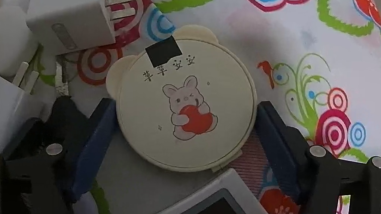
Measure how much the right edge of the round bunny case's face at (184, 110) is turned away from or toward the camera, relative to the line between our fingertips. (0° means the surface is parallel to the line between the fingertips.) 1 deg toward
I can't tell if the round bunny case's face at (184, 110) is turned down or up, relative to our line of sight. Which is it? up
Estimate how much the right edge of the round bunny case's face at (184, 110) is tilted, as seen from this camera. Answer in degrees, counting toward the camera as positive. 1
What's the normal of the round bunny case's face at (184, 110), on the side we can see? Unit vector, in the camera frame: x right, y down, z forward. [0.00, -0.22, -0.98]
